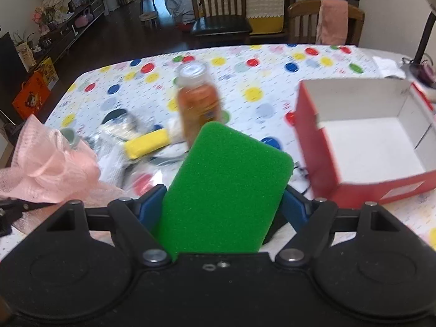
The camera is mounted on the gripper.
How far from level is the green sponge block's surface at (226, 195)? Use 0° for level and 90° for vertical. 21 deg
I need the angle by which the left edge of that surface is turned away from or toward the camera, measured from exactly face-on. 3 deg toward
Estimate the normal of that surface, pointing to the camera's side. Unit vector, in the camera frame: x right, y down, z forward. [0.01, -0.25, -0.97]
